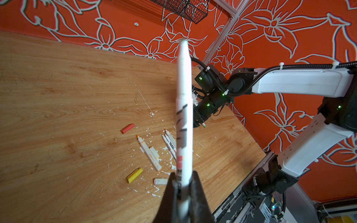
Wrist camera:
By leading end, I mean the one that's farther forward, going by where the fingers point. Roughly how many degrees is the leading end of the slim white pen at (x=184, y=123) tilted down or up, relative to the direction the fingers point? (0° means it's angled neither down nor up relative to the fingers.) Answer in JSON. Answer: {"direction": "up", "degrees": 61}
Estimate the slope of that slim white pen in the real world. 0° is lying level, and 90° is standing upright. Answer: 38°
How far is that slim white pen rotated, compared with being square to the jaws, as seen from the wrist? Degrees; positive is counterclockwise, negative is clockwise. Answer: -1
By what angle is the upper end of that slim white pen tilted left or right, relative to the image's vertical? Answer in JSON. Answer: {"direction": "none", "degrees": 0}
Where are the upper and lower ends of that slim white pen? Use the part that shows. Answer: (x=184, y=39) and (x=184, y=222)
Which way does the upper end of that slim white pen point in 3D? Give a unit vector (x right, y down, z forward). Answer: x=0.00, y=-1.00, z=0.00
